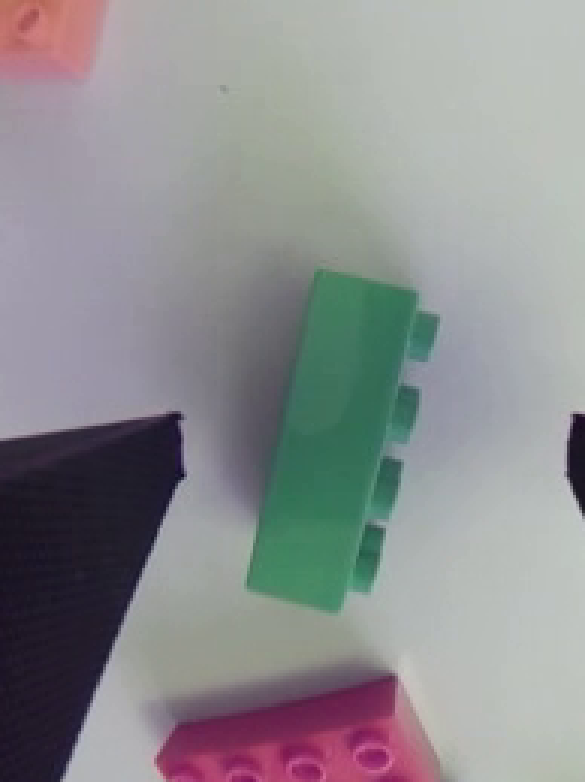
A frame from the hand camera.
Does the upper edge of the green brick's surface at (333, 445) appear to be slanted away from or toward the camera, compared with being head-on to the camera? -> toward the camera
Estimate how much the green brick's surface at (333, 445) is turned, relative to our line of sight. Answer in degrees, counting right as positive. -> -8
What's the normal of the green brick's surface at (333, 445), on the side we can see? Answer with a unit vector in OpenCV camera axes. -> (-0.19, 0.11, -0.98)
